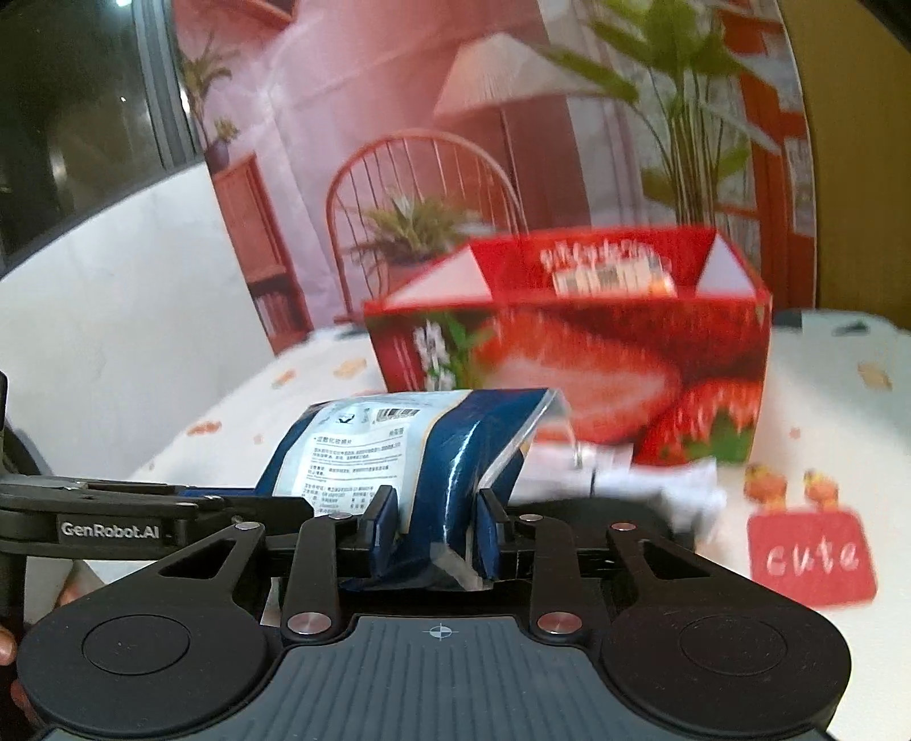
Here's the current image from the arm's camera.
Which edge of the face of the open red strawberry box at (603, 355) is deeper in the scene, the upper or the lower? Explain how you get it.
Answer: Normal (right, down, forward): (-0.43, 0.49, -0.76)
Result: lower
